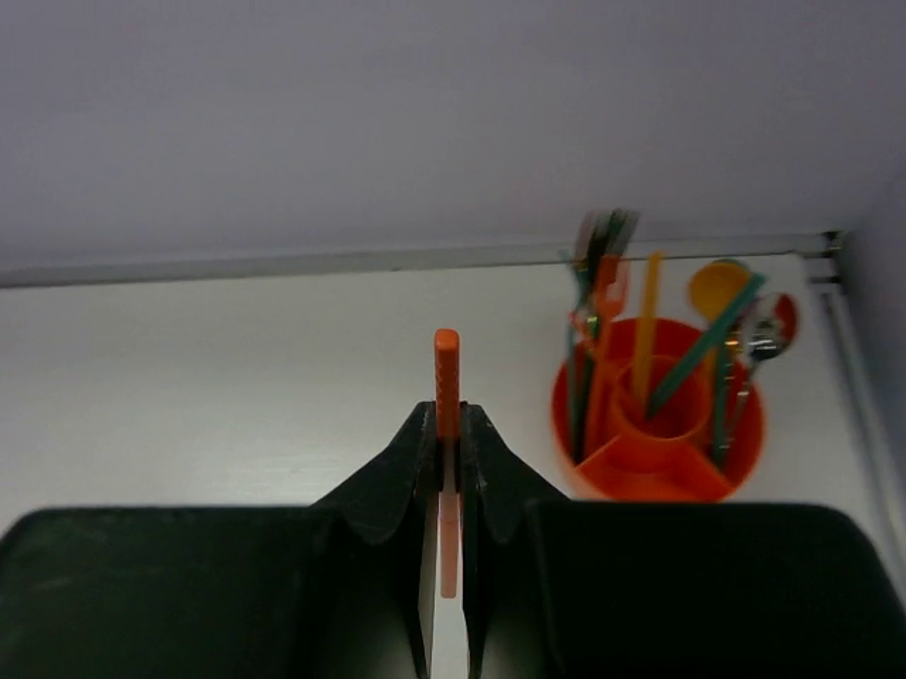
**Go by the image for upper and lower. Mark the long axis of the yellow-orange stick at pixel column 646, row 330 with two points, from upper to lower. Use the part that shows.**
column 656, row 250 and column 636, row 408

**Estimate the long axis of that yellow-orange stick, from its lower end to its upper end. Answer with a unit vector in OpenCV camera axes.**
x=0.07, y=-0.98, z=-0.17

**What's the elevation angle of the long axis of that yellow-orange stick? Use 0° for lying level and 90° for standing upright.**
36°

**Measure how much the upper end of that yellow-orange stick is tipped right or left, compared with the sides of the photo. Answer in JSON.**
{"direction": "right", "degrees": 7}

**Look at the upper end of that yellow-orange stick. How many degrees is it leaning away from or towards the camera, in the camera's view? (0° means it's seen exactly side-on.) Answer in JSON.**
{"direction": "towards", "degrees": 7}

